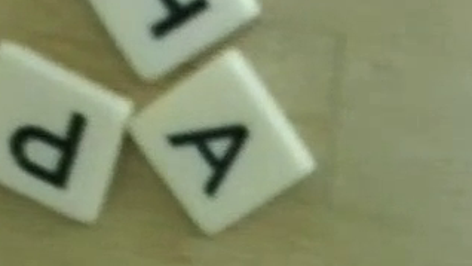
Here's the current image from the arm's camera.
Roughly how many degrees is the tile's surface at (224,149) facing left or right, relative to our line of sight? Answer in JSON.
{"direction": "left", "degrees": 17}
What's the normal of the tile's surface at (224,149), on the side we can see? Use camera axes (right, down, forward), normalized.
[-0.28, 0.17, -0.95]
